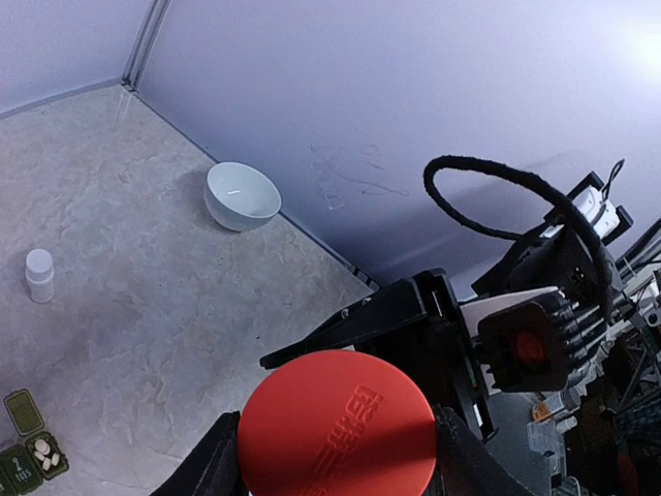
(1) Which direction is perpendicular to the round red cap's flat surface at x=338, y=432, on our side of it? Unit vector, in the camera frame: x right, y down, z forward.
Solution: x=0.01, y=-0.23, z=-0.97
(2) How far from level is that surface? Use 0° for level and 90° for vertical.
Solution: 44 deg
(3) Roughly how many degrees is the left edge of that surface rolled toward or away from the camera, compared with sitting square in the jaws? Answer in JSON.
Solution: {"direction": "toward", "degrees": 1}
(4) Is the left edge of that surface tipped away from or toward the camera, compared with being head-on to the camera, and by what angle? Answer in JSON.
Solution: {"direction": "toward", "degrees": 2}
